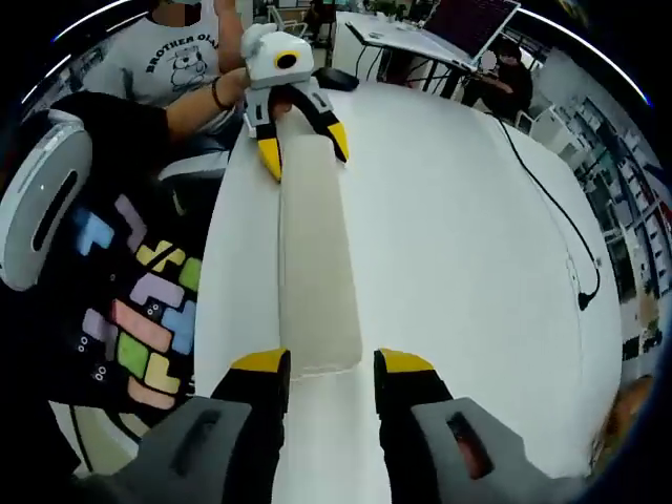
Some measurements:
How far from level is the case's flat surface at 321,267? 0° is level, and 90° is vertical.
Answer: 0 degrees.
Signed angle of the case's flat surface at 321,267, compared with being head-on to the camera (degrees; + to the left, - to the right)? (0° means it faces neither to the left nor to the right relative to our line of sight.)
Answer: -2
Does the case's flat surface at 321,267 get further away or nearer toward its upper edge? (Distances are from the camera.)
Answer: Further away.
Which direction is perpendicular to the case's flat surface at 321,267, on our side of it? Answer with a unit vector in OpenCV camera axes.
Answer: (0.10, -0.40, -0.91)
